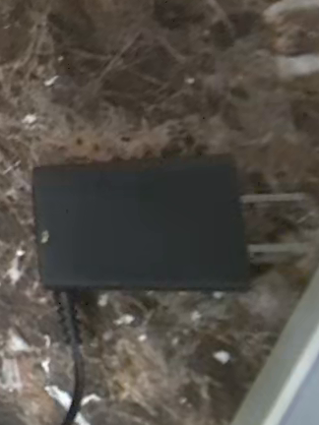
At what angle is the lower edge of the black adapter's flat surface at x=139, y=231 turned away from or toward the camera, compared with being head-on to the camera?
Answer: 6 degrees toward the camera
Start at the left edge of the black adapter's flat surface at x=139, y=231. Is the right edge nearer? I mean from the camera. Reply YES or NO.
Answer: NO
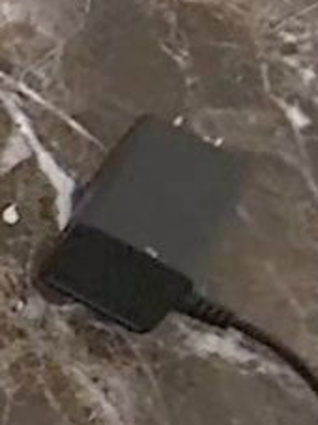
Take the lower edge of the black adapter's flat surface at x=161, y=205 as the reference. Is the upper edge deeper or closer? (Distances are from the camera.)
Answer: Deeper
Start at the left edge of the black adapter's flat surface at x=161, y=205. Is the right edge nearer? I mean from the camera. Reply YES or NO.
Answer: NO
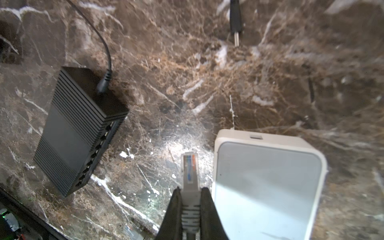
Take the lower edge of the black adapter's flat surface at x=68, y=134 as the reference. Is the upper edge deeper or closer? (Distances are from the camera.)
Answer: Closer
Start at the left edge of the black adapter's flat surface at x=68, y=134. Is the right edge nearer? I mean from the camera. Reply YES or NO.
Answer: YES
